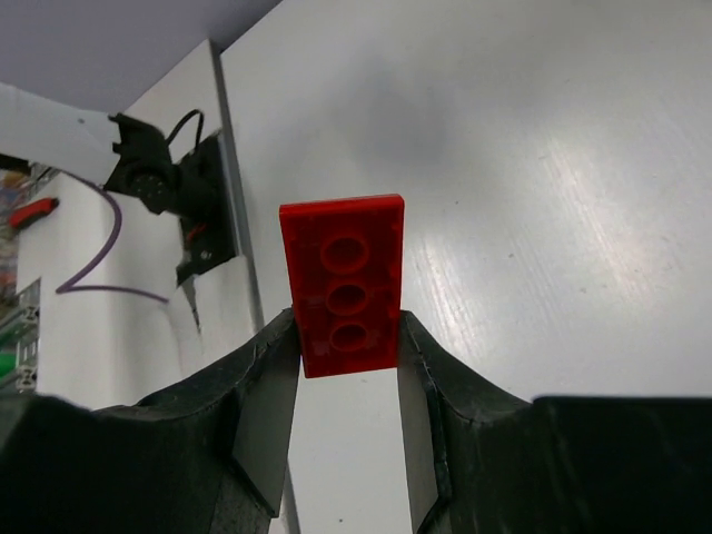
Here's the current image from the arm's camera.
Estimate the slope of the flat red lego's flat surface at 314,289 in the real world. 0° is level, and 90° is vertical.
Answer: 62°
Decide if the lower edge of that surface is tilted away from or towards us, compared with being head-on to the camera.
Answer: Away
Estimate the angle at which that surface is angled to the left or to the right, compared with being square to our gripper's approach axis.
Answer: 8° right
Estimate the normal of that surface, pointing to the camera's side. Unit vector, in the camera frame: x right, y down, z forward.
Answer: (0.11, 0.59, -0.80)
